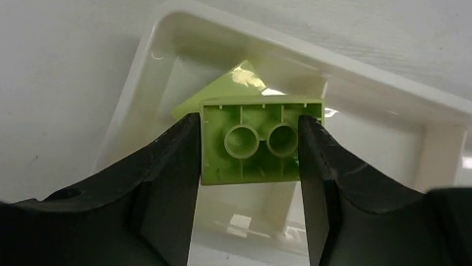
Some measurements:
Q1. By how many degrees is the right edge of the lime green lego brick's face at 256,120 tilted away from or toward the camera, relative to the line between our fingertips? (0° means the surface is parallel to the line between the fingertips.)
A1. away by 7 degrees

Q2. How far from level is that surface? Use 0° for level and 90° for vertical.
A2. 8 degrees

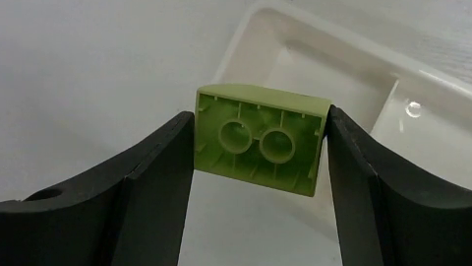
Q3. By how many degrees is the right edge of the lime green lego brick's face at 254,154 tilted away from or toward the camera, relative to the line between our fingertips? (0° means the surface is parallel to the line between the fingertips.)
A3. toward by 10 degrees

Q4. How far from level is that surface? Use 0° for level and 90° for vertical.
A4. 16 degrees

